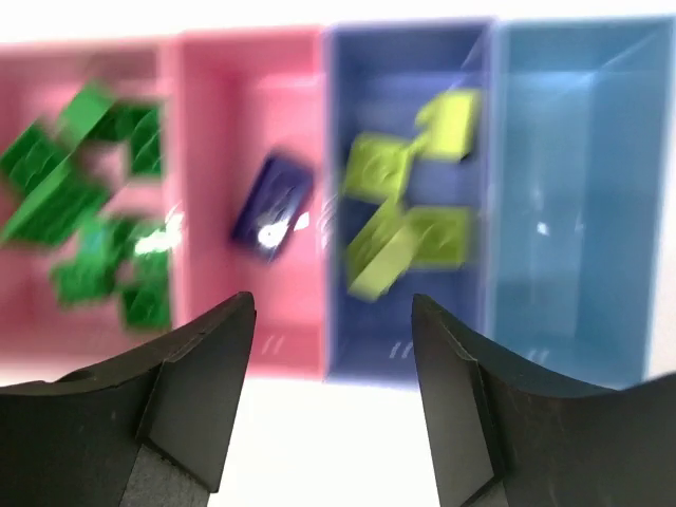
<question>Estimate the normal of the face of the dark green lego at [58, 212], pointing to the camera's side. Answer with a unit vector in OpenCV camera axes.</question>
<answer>(0.54, 0.74, -0.39)</answer>
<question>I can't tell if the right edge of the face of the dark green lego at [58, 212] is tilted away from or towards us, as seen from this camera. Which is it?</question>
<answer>Away from us</answer>
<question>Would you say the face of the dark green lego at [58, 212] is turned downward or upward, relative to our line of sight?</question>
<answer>Downward</answer>
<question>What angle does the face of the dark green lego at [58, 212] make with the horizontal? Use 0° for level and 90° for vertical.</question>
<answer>65°</answer>
